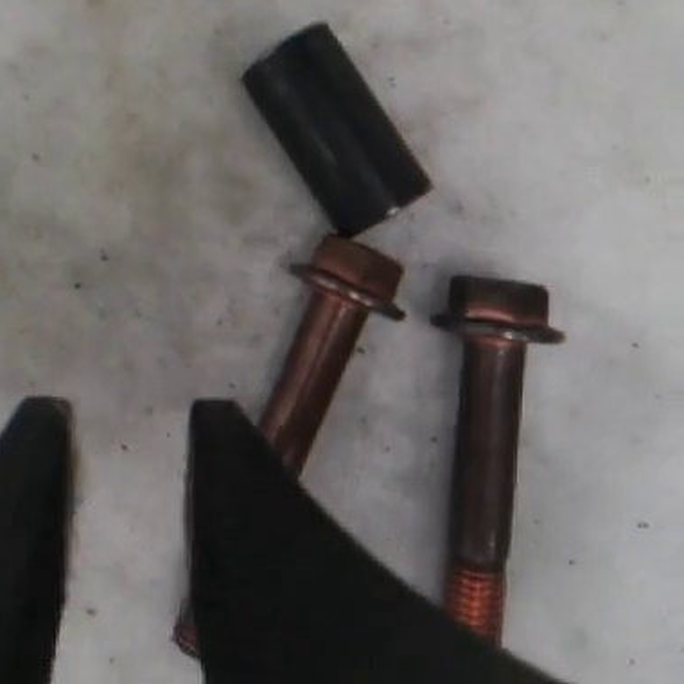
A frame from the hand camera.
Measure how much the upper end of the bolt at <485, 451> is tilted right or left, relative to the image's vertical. Right by 3 deg.
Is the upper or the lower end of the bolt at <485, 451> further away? Lower.
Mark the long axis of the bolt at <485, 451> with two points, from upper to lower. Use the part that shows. <495, 279> and <474, 637>
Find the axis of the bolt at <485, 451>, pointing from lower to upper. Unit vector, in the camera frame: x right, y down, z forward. [0.08, -0.99, -0.13]
